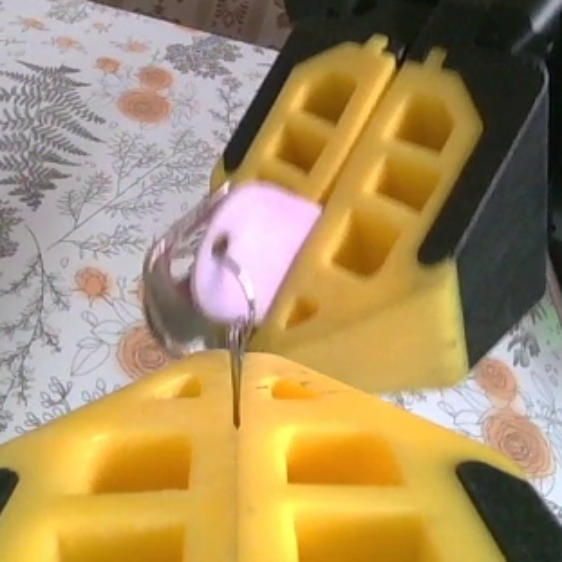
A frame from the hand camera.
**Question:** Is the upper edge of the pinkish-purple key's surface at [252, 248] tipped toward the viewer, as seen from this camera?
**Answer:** yes

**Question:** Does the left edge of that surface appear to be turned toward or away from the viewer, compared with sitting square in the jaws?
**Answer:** toward

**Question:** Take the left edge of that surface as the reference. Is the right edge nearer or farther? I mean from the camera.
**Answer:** farther

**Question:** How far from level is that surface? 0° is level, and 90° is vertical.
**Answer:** 69 degrees

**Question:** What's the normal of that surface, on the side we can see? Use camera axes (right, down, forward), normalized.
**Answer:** [0.76, 0.37, -0.53]

